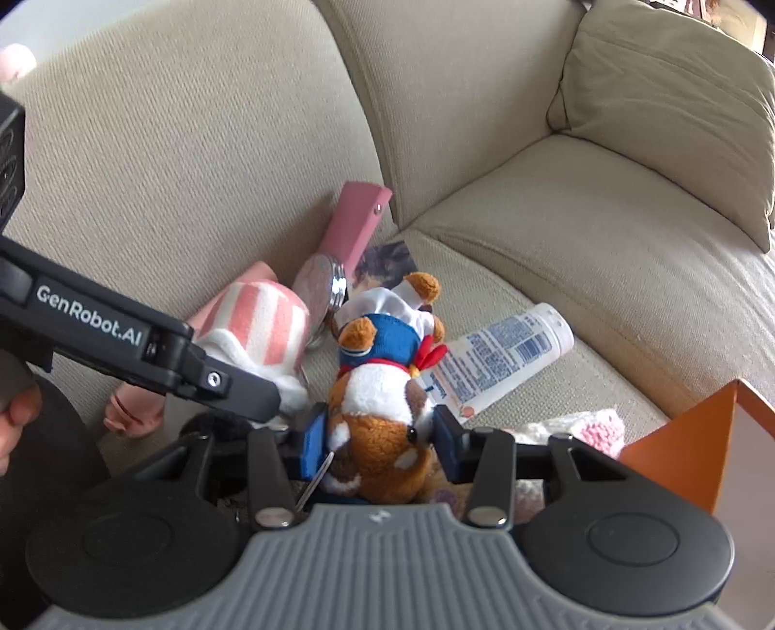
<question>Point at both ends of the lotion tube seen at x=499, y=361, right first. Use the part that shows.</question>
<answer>x=565, y=318 and x=432, y=402</answer>
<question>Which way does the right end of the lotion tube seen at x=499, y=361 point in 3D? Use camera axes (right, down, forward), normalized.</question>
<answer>x=0.87, y=-0.47, z=0.13</answer>
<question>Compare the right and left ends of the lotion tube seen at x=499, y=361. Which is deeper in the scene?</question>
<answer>The right end</answer>
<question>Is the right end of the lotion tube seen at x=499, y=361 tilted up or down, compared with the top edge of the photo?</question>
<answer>Up</answer>
